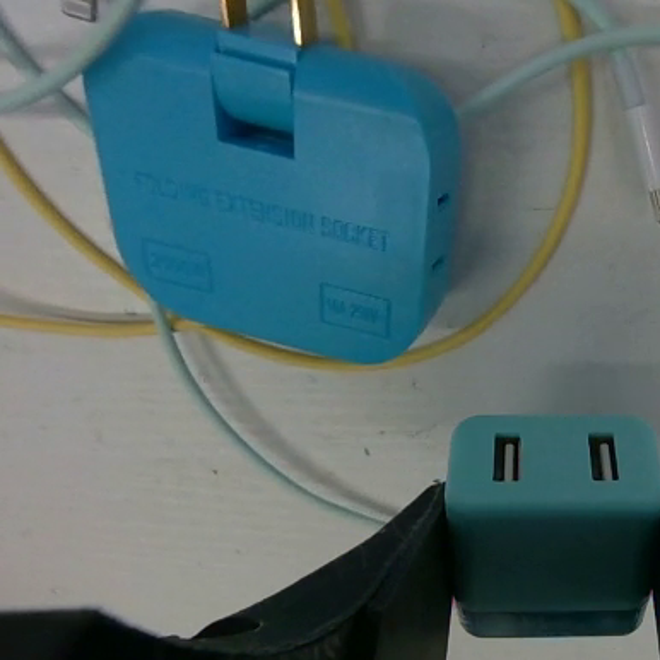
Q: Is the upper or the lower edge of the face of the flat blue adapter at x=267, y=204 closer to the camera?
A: upper
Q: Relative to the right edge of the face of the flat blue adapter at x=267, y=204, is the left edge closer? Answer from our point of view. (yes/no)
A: no
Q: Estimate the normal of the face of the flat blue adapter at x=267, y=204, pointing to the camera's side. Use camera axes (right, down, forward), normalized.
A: x=-0.45, y=0.43, z=-0.79
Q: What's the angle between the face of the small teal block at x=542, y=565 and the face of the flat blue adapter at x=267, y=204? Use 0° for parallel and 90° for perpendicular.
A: 14°
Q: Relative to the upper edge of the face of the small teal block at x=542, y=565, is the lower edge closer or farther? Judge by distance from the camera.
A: farther
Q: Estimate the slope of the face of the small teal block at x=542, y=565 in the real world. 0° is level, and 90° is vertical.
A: 8°
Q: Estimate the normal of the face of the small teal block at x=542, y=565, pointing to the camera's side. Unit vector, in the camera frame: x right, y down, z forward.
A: x=-0.22, y=0.48, z=-0.85
